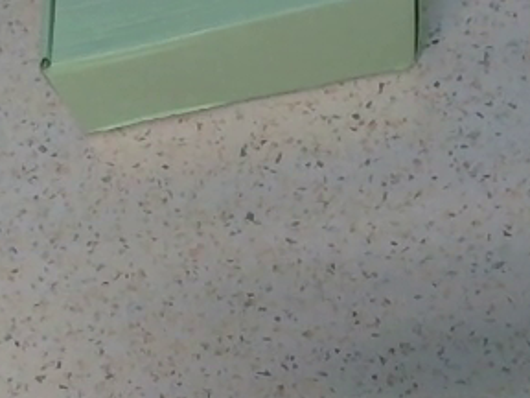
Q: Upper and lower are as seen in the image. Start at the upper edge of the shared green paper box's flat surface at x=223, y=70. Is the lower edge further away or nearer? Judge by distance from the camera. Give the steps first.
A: Normal (right, down, forward): x=0.03, y=0.83, z=-0.56
Result: further away
